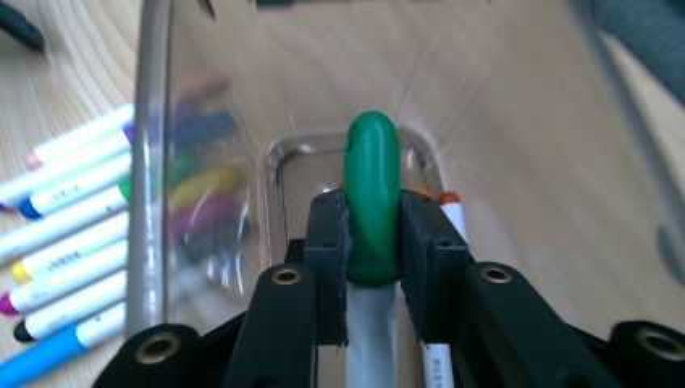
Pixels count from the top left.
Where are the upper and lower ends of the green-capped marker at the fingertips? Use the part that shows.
(373, 112) and (376, 285)
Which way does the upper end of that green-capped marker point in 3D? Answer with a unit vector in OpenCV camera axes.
(0.00, -0.97, 0.23)
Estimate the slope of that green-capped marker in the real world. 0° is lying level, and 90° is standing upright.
5°.
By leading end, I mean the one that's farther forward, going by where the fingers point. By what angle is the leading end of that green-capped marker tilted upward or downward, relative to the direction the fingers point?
59° up.
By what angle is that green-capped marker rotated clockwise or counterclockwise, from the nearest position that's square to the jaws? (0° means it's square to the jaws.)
0°.
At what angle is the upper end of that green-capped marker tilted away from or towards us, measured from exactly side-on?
13° away.
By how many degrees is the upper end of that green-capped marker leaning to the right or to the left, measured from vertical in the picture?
1° left.
